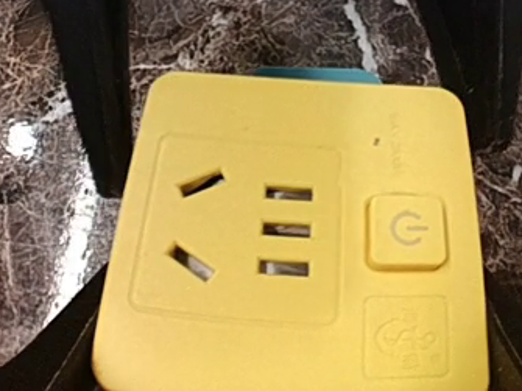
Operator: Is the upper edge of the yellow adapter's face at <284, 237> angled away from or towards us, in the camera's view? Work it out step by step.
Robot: Normal (right, down, forward): (0.02, -0.35, -0.94)
Result: Away from us
